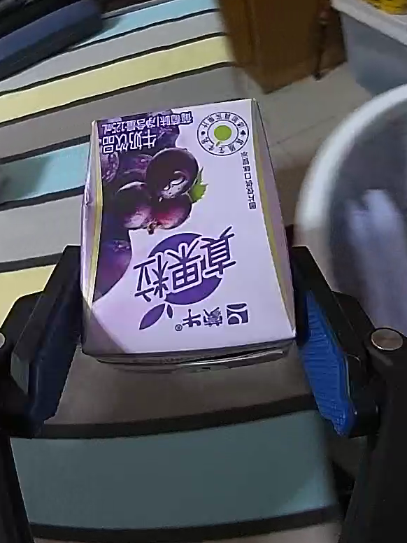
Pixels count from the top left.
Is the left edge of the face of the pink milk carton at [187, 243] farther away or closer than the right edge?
farther away
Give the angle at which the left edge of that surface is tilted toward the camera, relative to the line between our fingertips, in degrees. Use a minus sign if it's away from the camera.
-9
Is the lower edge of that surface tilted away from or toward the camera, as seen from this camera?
toward
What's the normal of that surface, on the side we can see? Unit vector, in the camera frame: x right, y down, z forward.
x=-0.11, y=-0.31, z=-0.95
